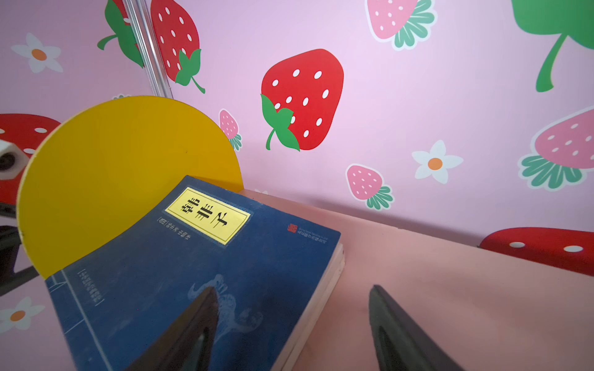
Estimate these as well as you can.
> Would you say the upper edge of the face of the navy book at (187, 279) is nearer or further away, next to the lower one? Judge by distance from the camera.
Further away
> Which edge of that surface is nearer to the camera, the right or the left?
The right edge
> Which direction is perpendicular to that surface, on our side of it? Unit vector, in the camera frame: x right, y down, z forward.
(-0.14, -0.83, -0.54)
